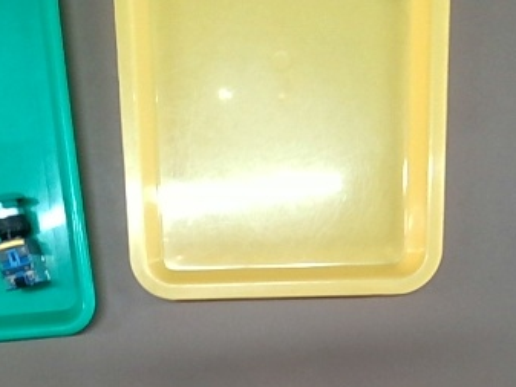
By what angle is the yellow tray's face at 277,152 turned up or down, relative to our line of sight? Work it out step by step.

Normal (right, down, forward): (0.02, -0.09, -1.00)
Result: Up by 9°

